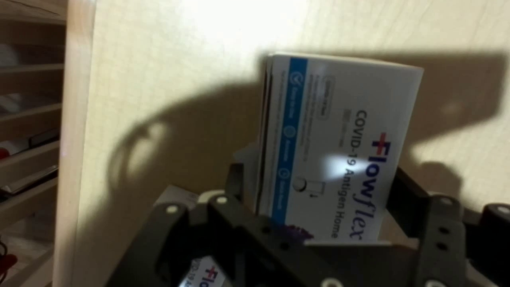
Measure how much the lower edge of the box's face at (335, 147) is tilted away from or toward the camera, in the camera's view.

away by 19°

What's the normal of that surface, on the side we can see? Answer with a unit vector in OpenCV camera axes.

x=-0.12, y=0.31, z=-0.94

